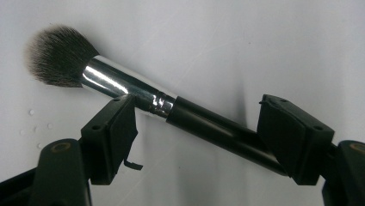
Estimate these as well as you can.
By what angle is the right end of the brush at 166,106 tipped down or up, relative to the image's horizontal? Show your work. Ends: right 289,165; left 31,40
Result: 26 degrees down
